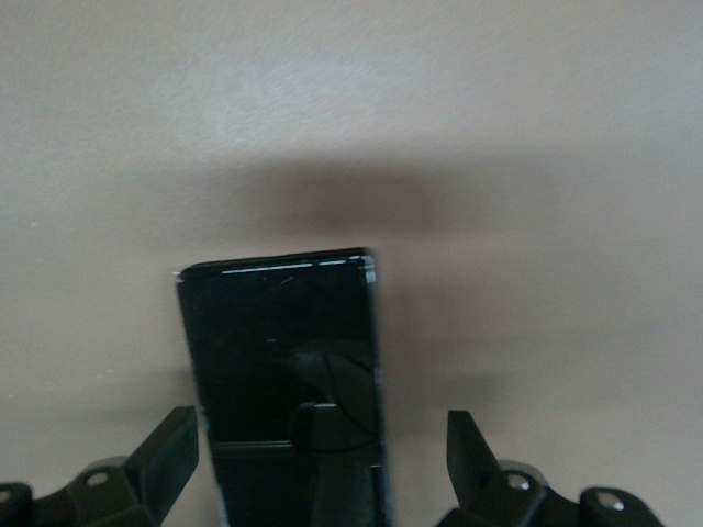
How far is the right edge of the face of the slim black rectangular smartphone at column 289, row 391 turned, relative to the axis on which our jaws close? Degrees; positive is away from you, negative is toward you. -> 0
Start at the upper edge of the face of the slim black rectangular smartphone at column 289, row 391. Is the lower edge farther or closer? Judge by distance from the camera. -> farther
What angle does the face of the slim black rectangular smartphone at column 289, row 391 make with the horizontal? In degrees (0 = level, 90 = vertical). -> 1 deg
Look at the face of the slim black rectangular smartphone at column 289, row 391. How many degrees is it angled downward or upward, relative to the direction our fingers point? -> down by 6 deg
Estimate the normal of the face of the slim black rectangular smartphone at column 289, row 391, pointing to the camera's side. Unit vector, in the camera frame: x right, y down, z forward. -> x=0.01, y=0.22, z=-0.98
